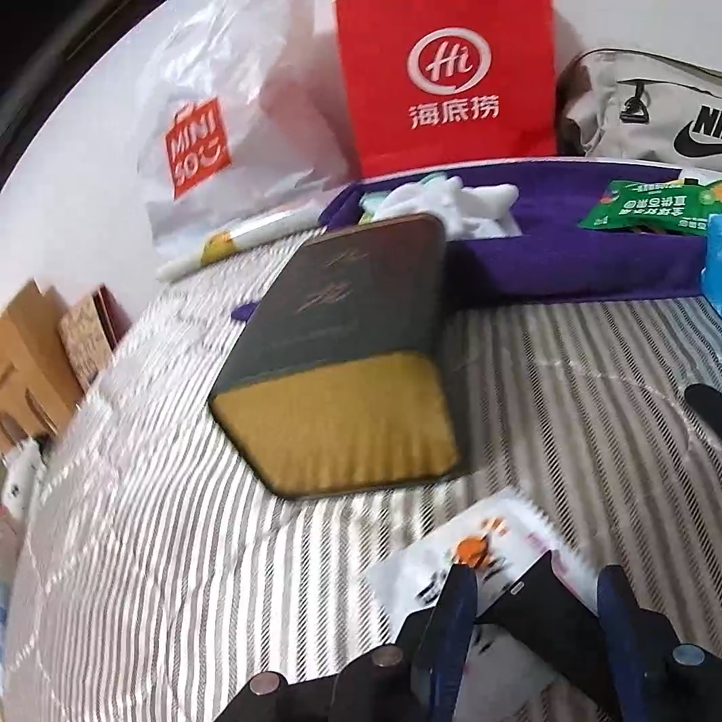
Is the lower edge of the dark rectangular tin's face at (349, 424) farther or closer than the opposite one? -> farther
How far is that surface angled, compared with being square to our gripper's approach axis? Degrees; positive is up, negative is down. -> -39
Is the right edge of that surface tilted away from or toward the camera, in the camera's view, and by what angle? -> toward the camera by 10 deg
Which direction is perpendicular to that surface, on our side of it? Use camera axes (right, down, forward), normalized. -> x=-0.13, y=0.62, z=-0.77
